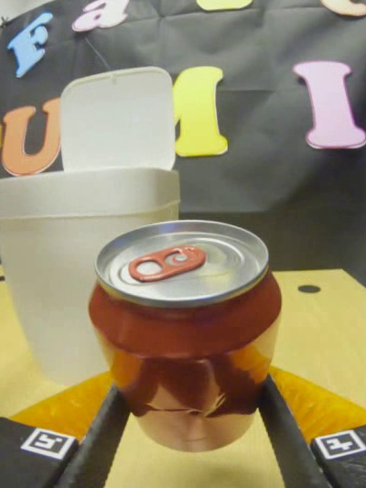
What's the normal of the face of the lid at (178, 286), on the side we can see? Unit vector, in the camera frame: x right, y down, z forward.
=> (-0.05, -0.85, -0.53)
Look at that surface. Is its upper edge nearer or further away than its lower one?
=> Further away.
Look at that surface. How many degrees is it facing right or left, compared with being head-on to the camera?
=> Left by 6 degrees.
